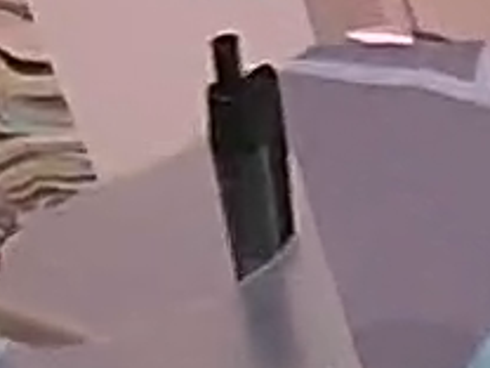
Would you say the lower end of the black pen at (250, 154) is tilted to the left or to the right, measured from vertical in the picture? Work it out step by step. Ends: lower (270, 276); upper (232, 32)
Result: to the right
